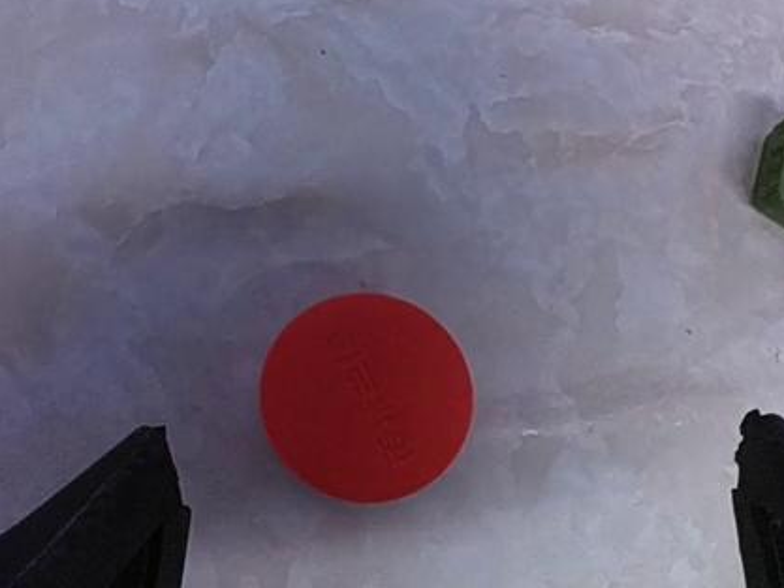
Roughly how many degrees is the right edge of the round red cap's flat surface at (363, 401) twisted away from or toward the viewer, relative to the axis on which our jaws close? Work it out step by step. Normal (right, down, forward): (0.14, -0.18, -0.97)
Line between the fingertips: (1.00, -0.01, -0.10)
Result: away from the viewer by 14°
